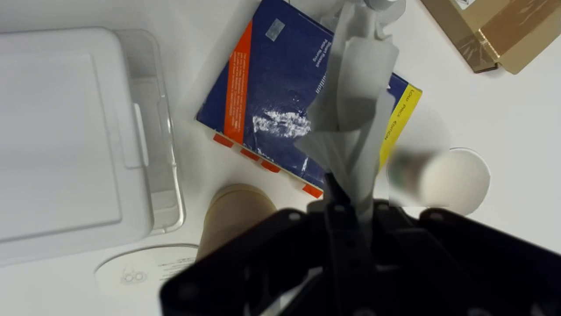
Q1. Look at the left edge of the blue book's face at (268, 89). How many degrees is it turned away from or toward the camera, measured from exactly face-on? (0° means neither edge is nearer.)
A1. toward by 7°

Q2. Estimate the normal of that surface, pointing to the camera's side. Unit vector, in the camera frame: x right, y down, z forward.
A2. x=0.16, y=0.04, z=-0.99

